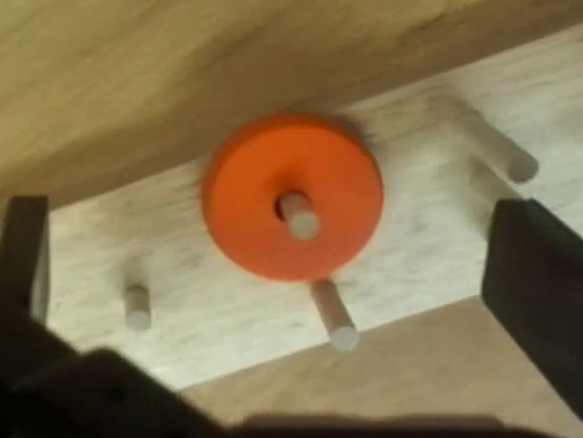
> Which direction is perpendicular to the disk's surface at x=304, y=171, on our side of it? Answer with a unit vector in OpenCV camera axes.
(0.17, 0.39, -0.90)
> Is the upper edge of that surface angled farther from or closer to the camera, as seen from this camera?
Closer
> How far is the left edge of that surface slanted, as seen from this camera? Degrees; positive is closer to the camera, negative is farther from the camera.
11
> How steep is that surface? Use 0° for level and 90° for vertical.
1°
